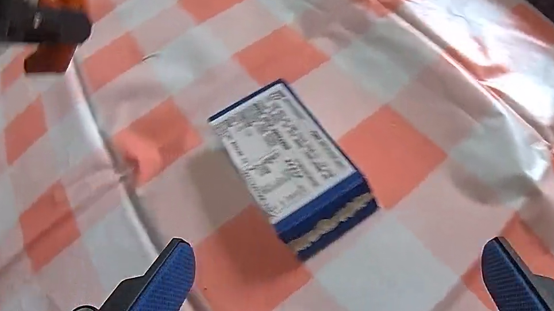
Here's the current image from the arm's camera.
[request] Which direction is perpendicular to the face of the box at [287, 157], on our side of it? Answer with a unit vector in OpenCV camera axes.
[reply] x=-0.15, y=-0.49, z=-0.86
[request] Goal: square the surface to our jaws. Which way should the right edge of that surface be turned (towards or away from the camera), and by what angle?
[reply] 0 deg
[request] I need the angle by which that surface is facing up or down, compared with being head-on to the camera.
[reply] 29 deg up
